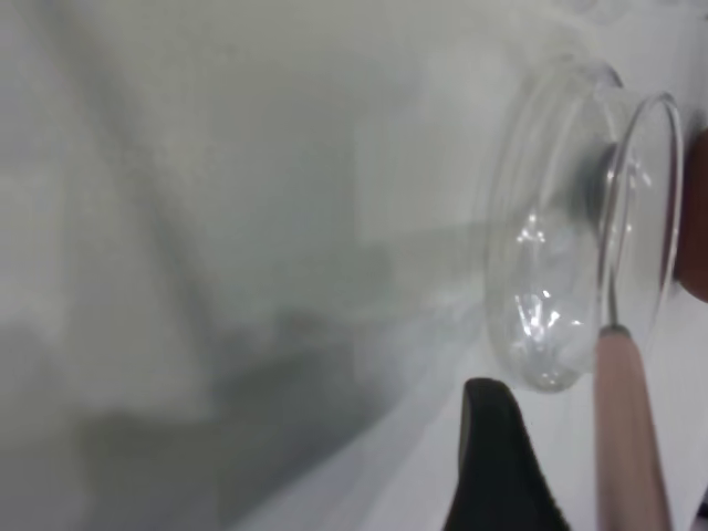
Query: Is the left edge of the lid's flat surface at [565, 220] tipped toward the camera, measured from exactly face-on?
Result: Yes.
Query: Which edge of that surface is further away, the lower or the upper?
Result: The lower edge.
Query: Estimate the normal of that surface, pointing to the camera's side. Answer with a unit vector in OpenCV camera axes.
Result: [0.78, 0.16, -0.60]
